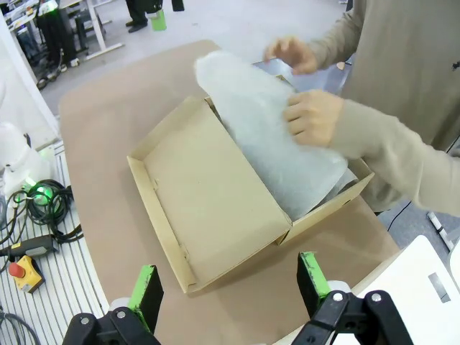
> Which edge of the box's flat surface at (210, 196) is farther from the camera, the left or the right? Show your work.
Normal (right, down, forward): (-0.52, -0.17, -0.84)
Result: left
